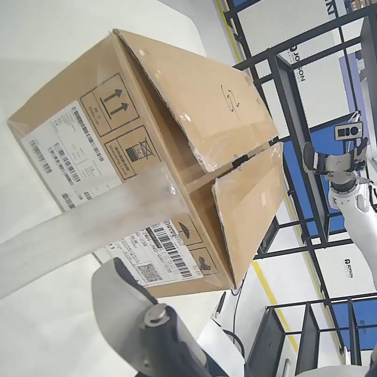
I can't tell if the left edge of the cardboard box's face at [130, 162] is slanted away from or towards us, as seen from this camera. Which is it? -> Away from us.
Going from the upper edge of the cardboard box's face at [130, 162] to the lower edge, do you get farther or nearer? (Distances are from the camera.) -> Farther.
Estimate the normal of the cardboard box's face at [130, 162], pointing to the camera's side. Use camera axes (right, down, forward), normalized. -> [-0.49, 0.30, -0.82]
